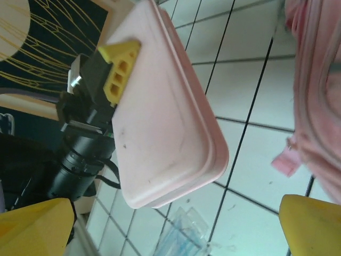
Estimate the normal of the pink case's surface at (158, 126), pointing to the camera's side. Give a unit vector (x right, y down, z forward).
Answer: (-0.68, -0.24, -0.70)
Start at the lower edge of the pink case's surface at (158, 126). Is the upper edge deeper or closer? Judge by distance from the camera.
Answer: Deeper
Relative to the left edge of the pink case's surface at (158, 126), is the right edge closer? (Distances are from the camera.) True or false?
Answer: True
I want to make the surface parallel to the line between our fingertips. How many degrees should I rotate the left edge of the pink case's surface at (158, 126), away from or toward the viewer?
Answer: Turn it 41° toward the viewer
